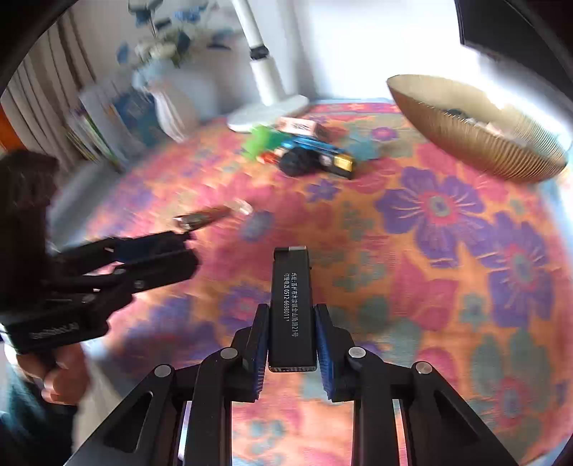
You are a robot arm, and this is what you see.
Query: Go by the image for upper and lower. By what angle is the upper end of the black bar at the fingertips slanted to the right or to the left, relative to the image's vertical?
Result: 0°
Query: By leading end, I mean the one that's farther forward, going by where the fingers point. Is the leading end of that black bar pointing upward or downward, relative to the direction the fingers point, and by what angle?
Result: upward by 29°
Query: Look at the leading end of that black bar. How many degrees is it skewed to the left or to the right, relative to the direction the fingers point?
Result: 0°
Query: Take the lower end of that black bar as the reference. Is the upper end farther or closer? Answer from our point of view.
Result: farther
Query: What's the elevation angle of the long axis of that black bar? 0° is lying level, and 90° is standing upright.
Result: 10°
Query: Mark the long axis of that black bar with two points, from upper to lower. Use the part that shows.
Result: (x=291, y=246) and (x=291, y=372)
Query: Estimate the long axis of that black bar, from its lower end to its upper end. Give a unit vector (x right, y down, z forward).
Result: (0.01, -0.62, 0.78)
